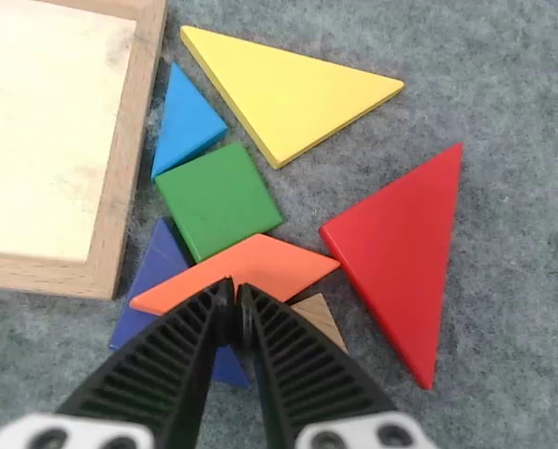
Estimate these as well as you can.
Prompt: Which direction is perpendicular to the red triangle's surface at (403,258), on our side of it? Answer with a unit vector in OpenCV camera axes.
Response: [0.19, -0.24, -0.95]

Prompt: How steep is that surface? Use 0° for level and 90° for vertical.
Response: 2 degrees.

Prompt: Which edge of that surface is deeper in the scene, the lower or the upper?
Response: Upper.

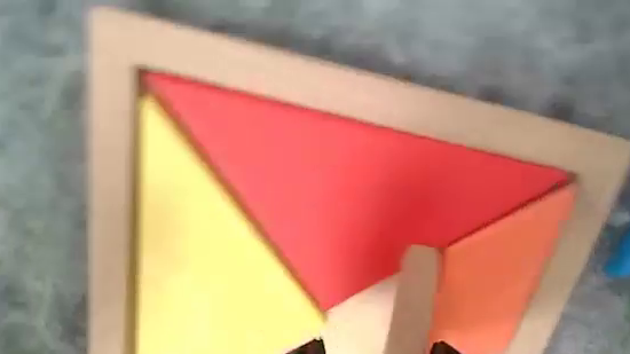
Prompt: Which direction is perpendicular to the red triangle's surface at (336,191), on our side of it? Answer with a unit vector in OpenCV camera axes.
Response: [-0.16, 0.30, -0.94]

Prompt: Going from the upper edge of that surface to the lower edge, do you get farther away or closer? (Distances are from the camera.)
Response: Farther away.

